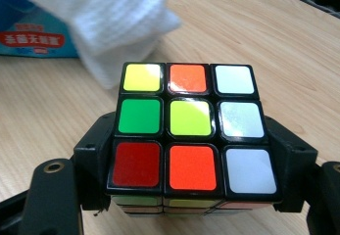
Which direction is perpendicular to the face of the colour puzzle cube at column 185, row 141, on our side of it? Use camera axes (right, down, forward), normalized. [0.03, -0.49, -0.87]
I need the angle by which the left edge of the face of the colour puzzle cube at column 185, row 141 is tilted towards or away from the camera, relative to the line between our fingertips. Away from the camera by 1 deg.
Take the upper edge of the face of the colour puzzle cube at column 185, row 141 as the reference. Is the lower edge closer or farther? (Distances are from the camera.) Closer.
